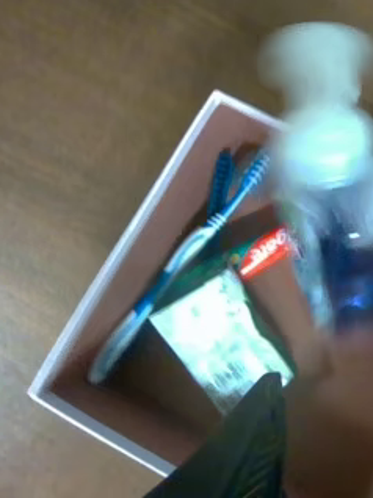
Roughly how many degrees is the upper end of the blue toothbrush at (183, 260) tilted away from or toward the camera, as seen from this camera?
away by 1°
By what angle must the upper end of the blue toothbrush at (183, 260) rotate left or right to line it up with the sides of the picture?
turn it left by 40°
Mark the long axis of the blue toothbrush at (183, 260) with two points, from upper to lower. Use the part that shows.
(270, 157) and (85, 378)
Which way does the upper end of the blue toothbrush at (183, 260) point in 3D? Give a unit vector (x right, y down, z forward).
[0.63, -0.78, 0.03]
